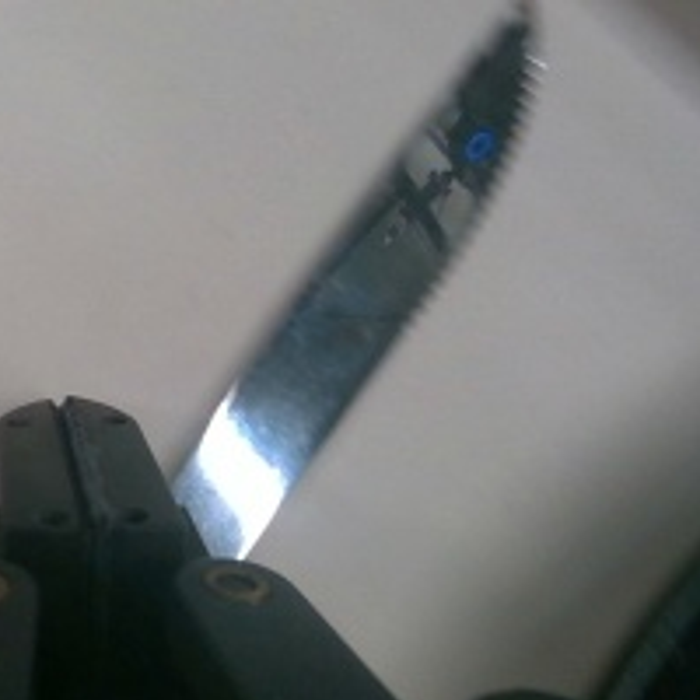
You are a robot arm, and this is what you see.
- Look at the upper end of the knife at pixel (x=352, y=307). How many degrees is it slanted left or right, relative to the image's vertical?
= Right by 35 degrees.
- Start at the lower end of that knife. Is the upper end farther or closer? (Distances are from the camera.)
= Farther.
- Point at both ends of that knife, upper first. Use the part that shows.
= (x=559, y=12) and (x=193, y=535)
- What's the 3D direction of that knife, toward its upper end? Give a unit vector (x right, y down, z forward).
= [0.50, -0.80, 0.34]
